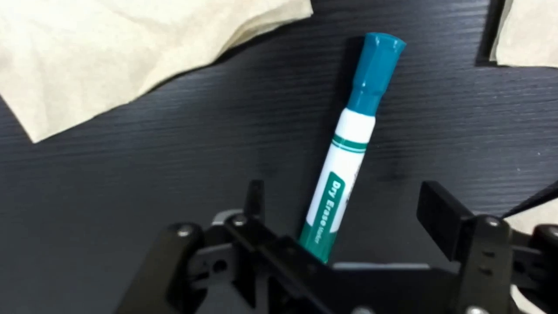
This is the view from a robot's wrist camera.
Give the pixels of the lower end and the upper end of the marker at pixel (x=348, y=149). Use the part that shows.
(x=310, y=257) and (x=389, y=34)
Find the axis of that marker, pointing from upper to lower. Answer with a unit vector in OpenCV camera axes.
[-0.25, 0.91, 0.32]
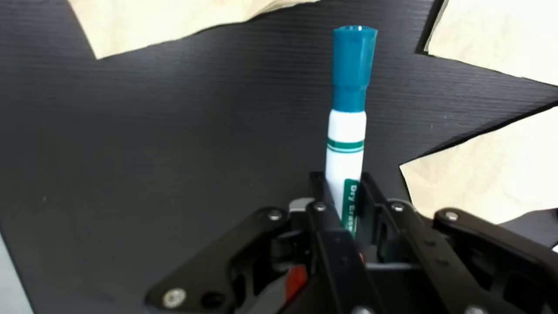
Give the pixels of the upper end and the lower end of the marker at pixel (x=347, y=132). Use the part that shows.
(x=352, y=25) and (x=341, y=233)
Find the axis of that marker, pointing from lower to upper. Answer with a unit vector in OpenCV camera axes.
[-0.03, -0.92, -0.38]
